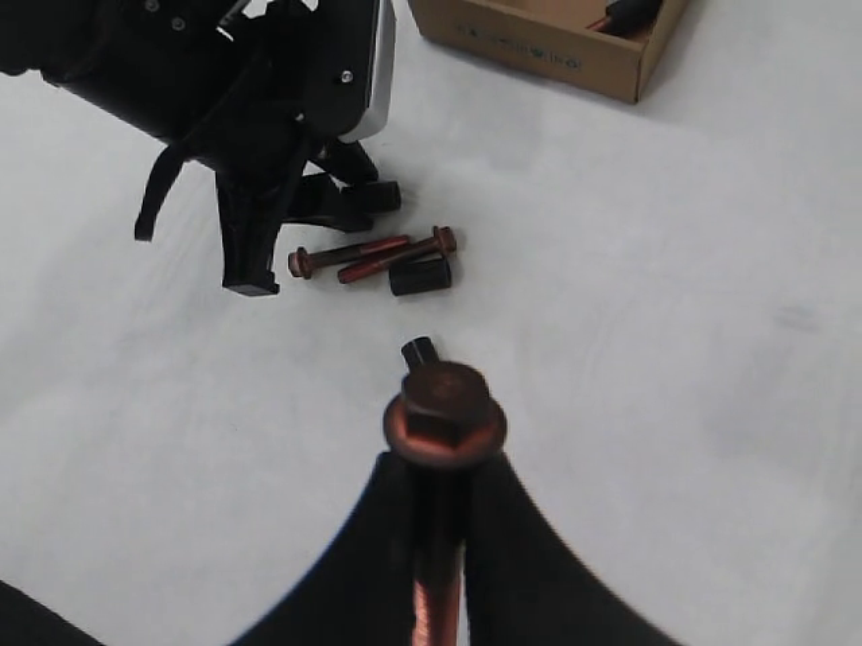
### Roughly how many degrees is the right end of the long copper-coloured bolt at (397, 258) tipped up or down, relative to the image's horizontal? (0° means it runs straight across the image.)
20 degrees up

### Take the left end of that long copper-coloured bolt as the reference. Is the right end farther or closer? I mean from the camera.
Closer

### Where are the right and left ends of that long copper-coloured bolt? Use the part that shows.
(454, 237) and (338, 279)

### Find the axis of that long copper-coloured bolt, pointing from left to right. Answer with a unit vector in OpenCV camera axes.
x=0.92, y=-0.31, z=-0.25

